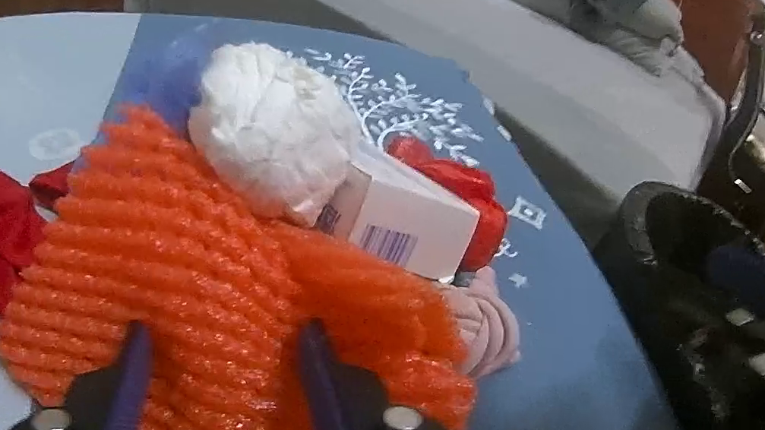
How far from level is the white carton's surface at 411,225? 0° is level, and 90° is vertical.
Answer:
64 degrees
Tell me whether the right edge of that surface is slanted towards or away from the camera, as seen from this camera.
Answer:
away
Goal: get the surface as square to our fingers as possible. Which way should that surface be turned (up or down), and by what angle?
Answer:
0 degrees
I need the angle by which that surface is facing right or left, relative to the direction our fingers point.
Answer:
16 degrees right
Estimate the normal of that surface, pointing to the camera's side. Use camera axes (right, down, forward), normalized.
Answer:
x=0.58, y=0.27, z=-0.77
